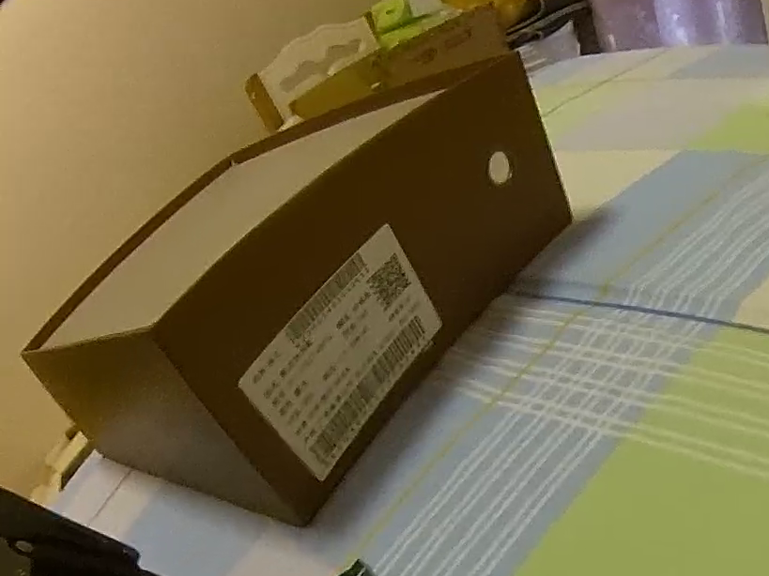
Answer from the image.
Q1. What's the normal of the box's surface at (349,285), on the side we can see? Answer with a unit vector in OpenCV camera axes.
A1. x=0.64, y=-0.03, z=-0.77

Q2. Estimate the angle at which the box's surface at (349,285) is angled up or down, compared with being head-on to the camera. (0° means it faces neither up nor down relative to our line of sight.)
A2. 3 degrees up.

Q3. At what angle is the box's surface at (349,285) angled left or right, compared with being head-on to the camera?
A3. 37 degrees right.

